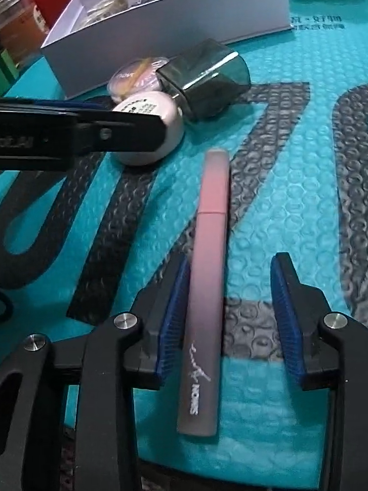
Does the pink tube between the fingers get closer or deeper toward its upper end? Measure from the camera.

deeper

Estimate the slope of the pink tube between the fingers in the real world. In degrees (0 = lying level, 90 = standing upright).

1 degree

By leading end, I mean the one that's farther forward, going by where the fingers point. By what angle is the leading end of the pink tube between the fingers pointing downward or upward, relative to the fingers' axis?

upward by 36 degrees

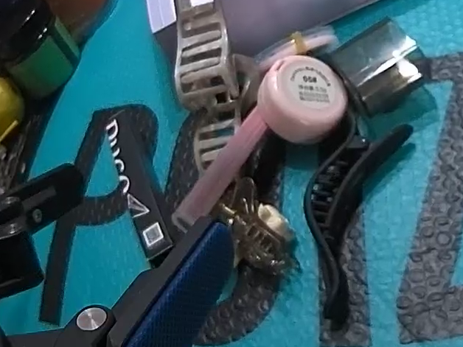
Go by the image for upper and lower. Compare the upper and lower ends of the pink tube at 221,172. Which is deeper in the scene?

the upper end

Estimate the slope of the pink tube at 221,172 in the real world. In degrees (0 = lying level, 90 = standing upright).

16 degrees

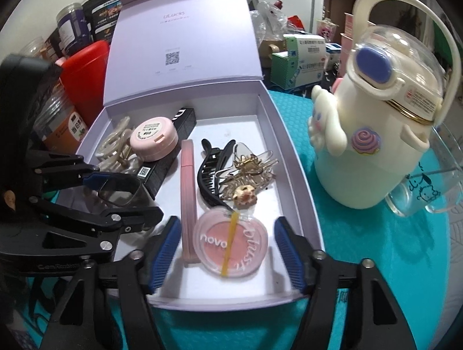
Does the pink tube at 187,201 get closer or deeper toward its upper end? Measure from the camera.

deeper

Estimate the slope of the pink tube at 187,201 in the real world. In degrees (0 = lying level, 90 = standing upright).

3 degrees

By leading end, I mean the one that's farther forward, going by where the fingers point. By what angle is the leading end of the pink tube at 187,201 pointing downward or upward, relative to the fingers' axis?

upward by 43 degrees

